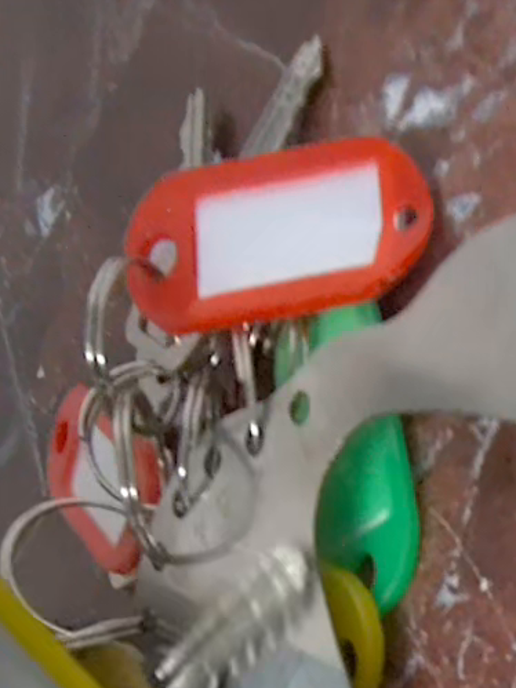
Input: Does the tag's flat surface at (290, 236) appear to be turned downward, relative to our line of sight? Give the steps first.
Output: Normal (right, down, forward): x=-0.55, y=-0.47, z=-0.70
Result: No
